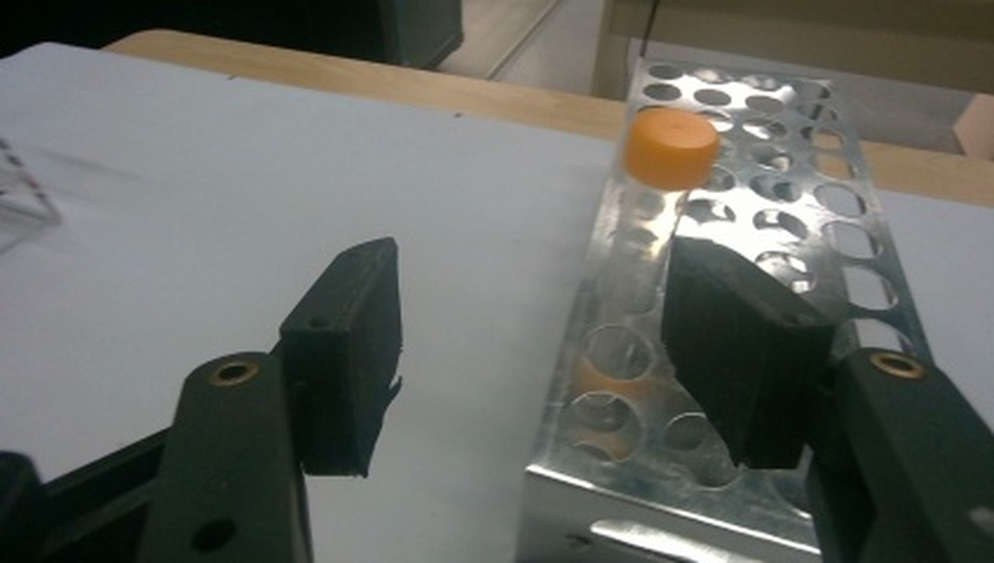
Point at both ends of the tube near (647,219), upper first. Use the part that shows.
(676,109) and (619,322)

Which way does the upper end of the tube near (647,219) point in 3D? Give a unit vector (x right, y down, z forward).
[0.00, -0.70, -0.72]

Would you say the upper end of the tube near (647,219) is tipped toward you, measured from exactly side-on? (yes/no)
Yes.

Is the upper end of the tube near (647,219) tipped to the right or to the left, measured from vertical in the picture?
To the right.

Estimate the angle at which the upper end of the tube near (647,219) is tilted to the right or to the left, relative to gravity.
1° to the left.

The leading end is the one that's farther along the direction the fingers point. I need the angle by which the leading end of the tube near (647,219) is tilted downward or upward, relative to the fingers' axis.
62° downward.

